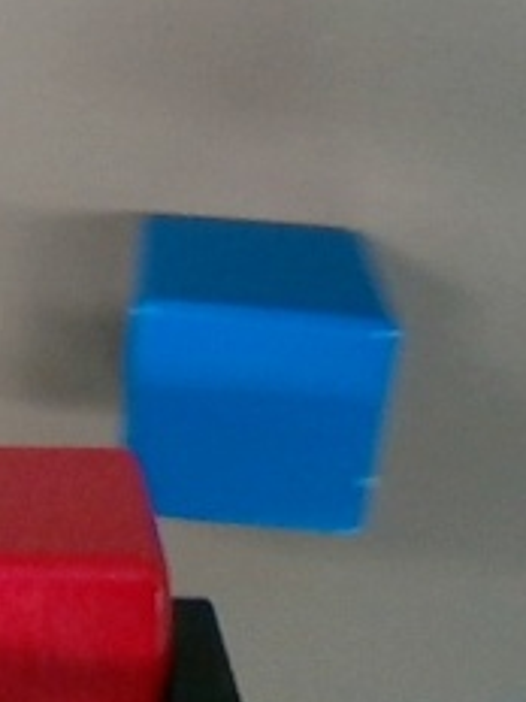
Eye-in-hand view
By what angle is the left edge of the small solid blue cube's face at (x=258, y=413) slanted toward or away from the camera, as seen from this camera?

3 deg toward

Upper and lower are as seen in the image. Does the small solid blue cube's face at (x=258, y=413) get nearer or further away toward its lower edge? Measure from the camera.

further away

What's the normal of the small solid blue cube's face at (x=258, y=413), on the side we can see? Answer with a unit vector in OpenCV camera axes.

x=0.05, y=0.42, z=-0.91

